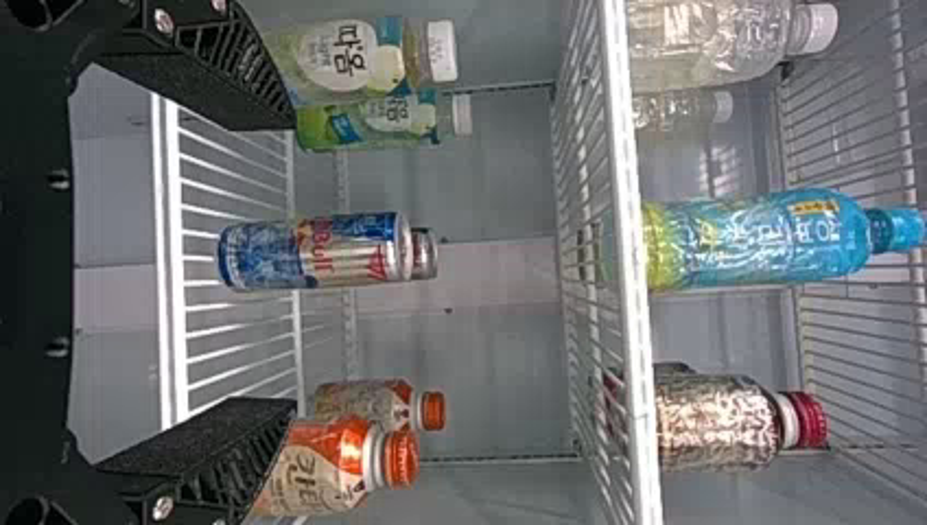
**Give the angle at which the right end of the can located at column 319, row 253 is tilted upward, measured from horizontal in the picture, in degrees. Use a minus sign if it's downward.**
5

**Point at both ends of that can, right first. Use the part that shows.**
column 411, row 244 and column 217, row 263

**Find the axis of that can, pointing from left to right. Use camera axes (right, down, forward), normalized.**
x=1.00, y=-0.09, z=-0.03

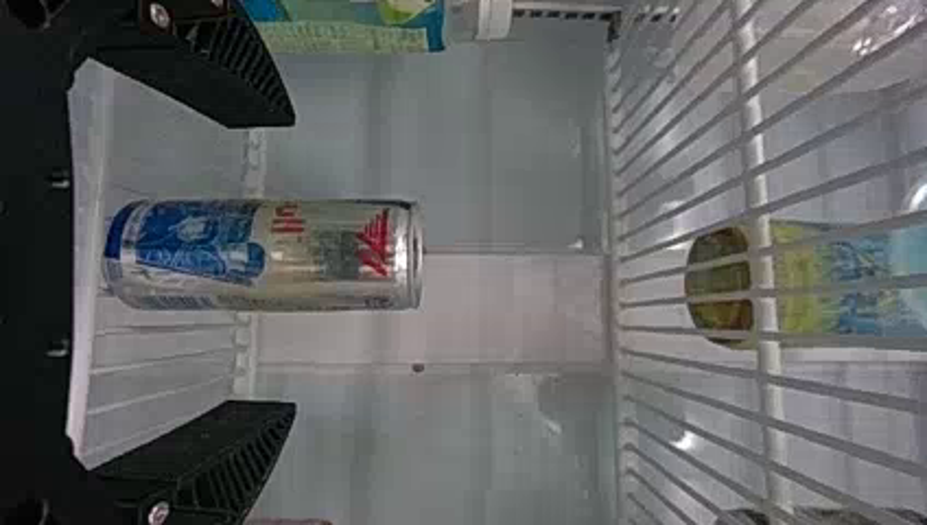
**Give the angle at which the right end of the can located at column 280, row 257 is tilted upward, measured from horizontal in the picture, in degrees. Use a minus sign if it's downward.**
0

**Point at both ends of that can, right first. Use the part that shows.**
column 423, row 257 and column 103, row 258

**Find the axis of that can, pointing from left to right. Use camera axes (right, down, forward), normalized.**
x=1.00, y=0.00, z=0.05

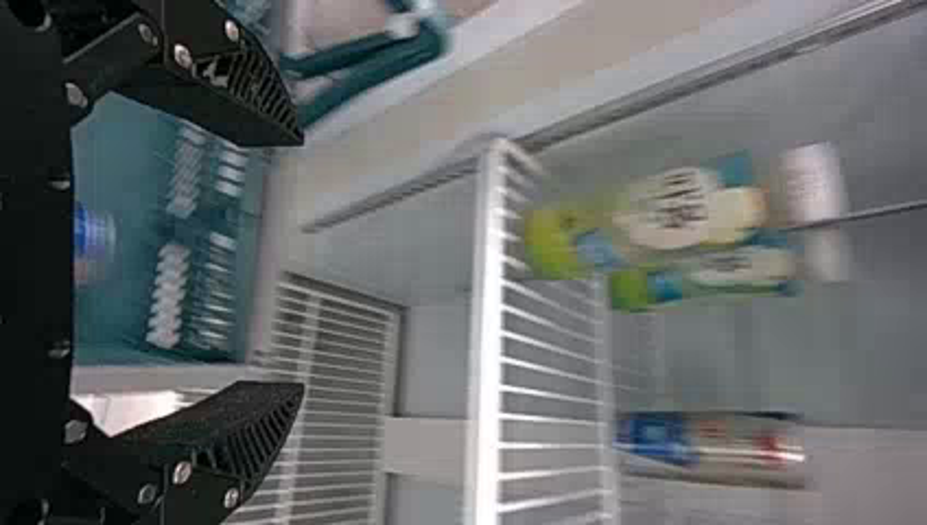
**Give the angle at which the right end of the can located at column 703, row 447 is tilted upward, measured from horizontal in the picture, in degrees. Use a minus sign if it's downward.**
-5

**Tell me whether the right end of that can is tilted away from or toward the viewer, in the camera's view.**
toward

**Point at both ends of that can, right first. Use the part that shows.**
column 805, row 457 and column 615, row 439

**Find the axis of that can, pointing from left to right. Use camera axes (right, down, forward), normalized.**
x=0.79, y=-0.13, z=-0.60

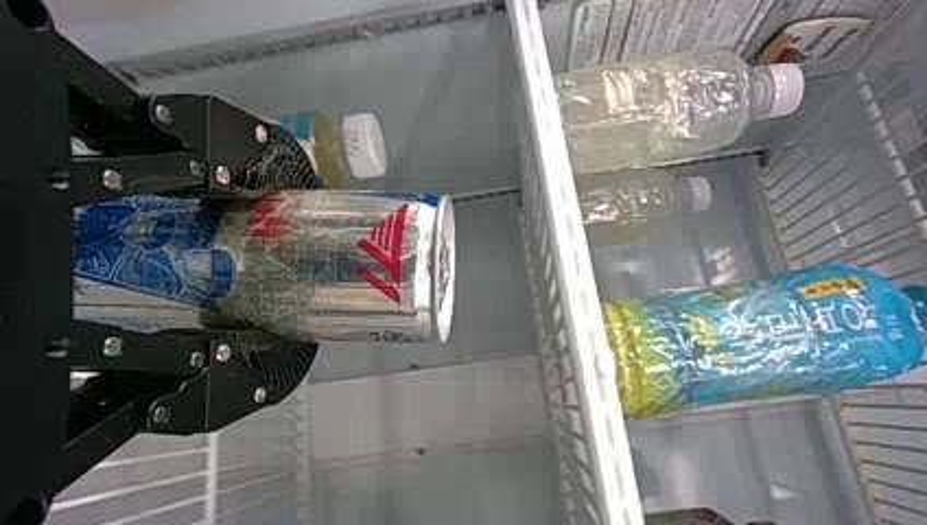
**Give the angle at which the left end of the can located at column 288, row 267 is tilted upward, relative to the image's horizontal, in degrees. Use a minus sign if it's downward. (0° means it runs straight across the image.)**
2

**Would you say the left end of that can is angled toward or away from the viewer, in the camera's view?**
away

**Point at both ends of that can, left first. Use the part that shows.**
column 73, row 261 and column 454, row 272

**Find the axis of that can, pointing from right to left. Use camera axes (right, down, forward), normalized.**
x=-1.00, y=-0.03, z=0.08

